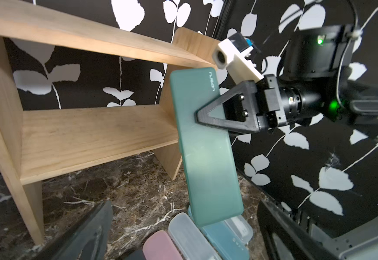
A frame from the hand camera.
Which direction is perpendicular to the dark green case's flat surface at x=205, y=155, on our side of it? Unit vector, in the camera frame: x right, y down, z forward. (0.17, -0.12, -0.98)
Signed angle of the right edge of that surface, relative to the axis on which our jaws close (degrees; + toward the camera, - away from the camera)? -9
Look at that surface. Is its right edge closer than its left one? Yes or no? No
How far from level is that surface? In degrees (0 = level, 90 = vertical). 50°
